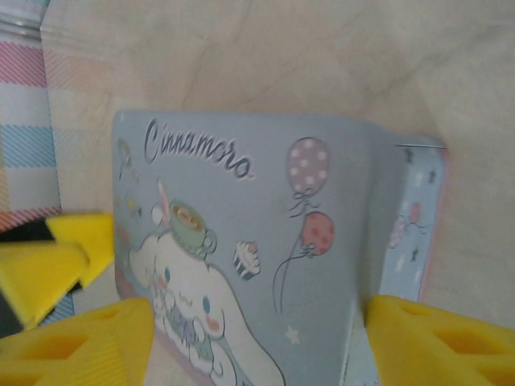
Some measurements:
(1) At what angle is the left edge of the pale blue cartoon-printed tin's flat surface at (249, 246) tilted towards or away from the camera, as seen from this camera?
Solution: 47° away
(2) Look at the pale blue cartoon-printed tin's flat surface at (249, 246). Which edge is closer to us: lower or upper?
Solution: Upper
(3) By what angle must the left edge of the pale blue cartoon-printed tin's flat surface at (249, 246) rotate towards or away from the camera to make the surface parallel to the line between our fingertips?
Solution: Turn it 44° towards the camera
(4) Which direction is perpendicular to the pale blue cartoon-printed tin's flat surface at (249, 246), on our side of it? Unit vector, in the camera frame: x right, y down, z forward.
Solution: (-0.69, 0.10, -0.71)
